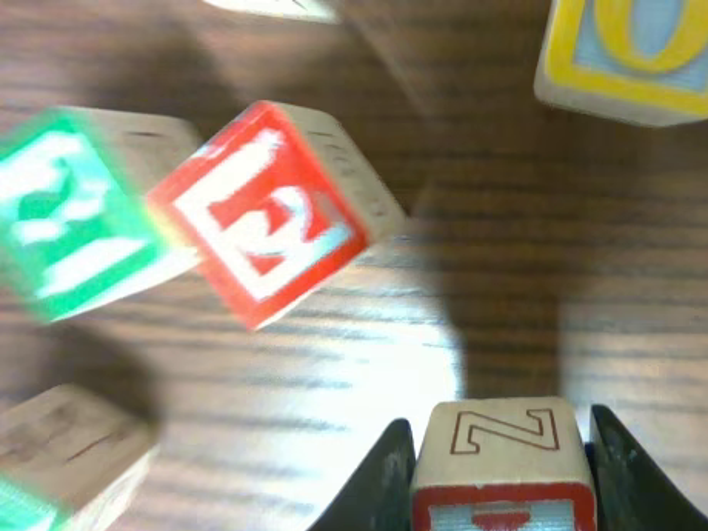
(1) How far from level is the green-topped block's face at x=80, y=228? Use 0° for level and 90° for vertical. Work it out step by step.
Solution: Normal (right, down, forward): x=-0.28, y=0.22, z=-0.93
Up: x=-0.28, y=0.21, z=-0.94
Result: 0°
